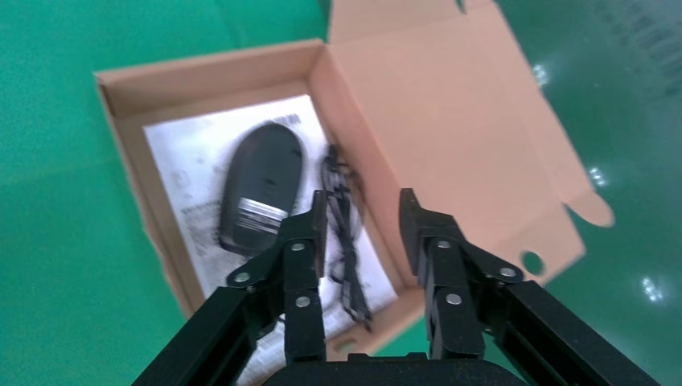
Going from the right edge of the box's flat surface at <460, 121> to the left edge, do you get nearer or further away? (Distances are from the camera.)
Nearer
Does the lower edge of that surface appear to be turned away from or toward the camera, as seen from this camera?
Toward
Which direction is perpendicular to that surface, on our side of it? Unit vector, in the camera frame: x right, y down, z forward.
(0.32, -0.25, -0.91)
